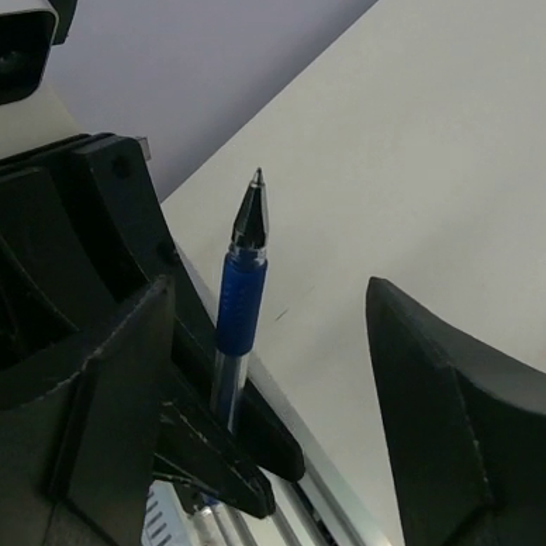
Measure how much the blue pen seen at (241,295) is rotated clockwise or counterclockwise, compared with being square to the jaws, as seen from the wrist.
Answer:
CW by 9 deg
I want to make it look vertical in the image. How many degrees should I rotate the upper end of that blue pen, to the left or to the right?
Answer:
Turn it left by 9 deg
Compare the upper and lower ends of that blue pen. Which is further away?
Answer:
Lower
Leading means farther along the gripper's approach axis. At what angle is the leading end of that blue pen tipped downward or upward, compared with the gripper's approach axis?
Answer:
Up by 75 deg
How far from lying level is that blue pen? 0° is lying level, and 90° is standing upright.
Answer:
49 deg
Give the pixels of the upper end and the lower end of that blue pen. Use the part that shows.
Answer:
(260,169) and (221,429)
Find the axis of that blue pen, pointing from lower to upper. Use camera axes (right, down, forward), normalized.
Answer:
[0.14, -0.75, -0.64]
